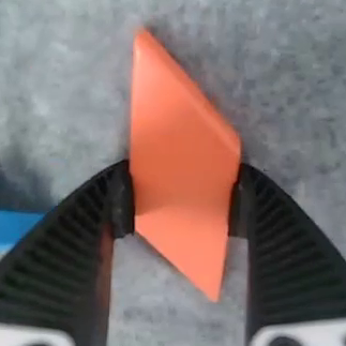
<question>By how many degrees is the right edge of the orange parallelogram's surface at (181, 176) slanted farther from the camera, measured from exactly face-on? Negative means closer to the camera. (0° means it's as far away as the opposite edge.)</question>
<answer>-8</answer>
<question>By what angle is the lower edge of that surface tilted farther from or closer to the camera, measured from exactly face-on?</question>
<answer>33 degrees farther</answer>
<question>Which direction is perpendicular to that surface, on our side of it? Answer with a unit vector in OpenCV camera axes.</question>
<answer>x=-0.13, y=0.54, z=-0.83</answer>
